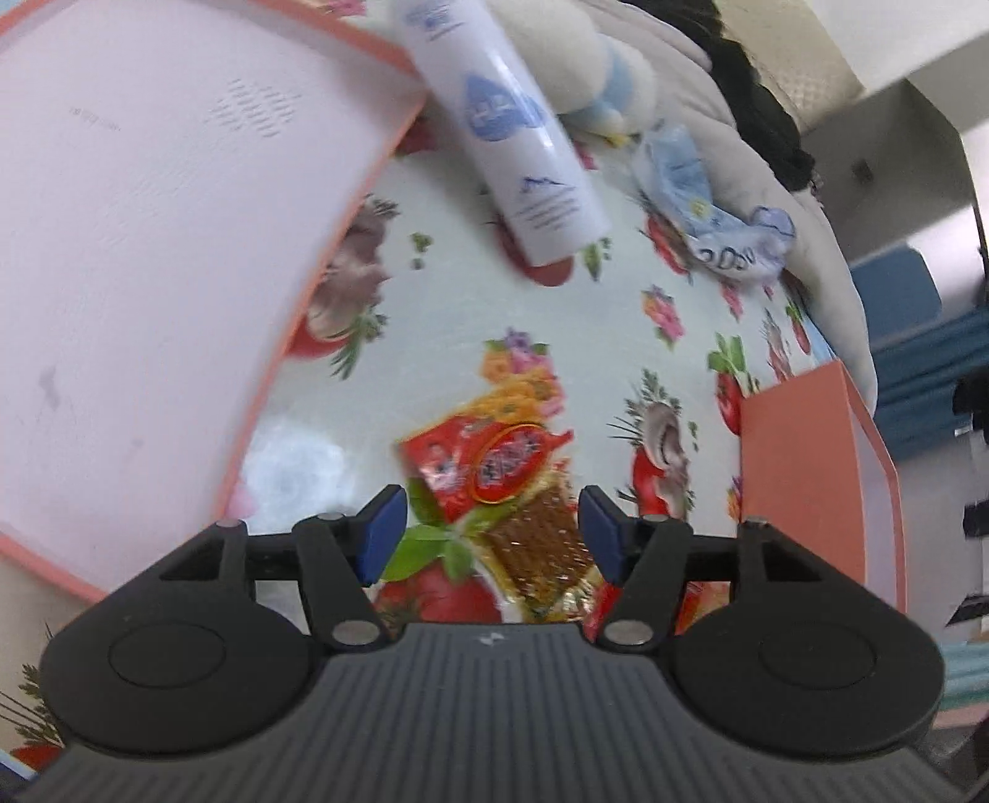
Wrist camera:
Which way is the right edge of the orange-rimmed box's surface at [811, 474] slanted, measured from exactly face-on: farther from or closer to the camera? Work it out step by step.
Normal (right, down, forward): (-0.80, -0.48, -0.37)
Result: Closer to the camera
